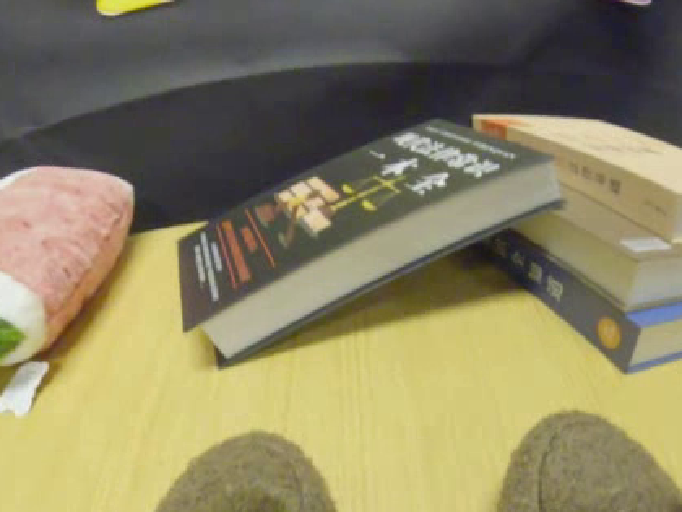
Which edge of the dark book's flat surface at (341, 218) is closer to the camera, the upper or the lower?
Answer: lower
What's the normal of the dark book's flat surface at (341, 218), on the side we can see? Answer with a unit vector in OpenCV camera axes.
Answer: x=-0.43, y=-0.74, z=-0.51
